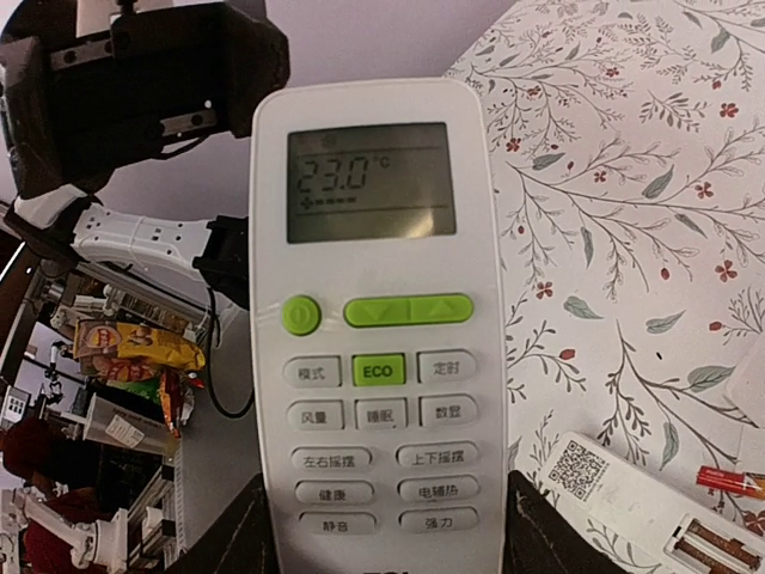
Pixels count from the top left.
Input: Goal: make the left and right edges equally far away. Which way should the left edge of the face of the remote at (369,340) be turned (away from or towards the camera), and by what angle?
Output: turn it towards the camera by 4°
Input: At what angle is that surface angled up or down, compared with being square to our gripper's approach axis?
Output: up by 29°
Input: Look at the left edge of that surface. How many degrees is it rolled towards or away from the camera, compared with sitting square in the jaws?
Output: away from the camera by 1°
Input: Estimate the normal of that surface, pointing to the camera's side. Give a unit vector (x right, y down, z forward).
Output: (-0.03, -0.06, -1.00)
